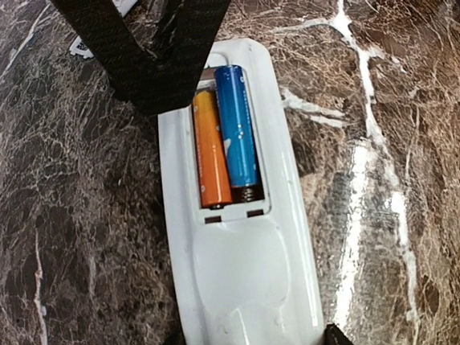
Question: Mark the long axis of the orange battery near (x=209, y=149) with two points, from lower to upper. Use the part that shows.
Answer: (x=217, y=208) and (x=203, y=91)

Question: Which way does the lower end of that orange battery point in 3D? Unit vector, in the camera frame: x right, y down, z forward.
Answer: x=0.14, y=0.95, z=-0.26

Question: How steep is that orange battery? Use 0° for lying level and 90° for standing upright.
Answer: 3 degrees

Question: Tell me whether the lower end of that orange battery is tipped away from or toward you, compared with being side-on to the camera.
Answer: toward

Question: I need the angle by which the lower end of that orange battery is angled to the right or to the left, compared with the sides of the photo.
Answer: right by 7 degrees

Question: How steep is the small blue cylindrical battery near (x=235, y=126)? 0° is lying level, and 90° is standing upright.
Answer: 11 degrees

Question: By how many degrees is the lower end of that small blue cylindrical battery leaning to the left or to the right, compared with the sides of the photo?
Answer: right by 7 degrees

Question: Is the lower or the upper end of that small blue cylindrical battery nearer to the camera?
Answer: lower

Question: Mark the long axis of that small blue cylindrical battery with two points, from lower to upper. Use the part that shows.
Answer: (x=243, y=187) and (x=228, y=65)

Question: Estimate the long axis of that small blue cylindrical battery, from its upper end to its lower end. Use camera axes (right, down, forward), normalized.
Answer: x=0.13, y=0.98, z=-0.12

